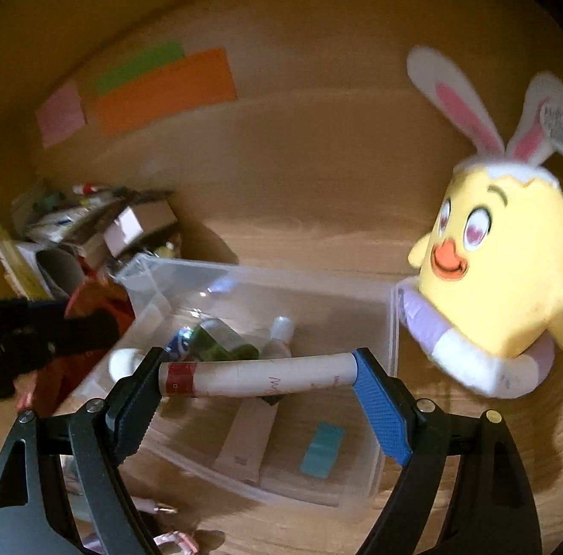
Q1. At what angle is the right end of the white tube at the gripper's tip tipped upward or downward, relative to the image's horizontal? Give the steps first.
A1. Ends: right (357, 367); left (158, 380)
Result: Up by 4°.

